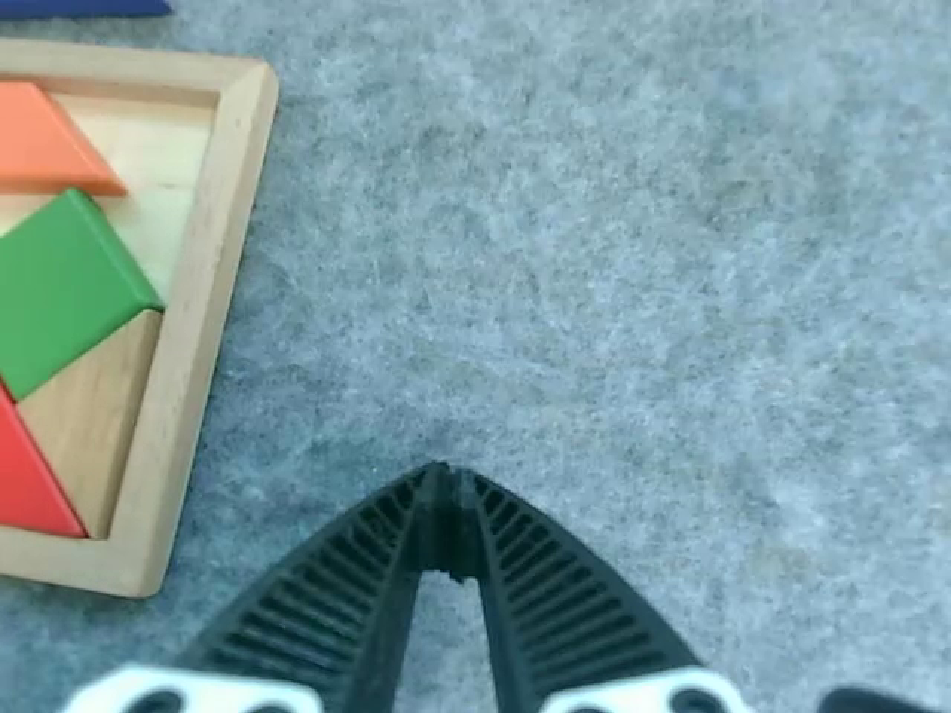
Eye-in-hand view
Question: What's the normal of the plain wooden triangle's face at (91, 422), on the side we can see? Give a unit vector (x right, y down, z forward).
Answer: (-0.04, -0.17, -0.98)

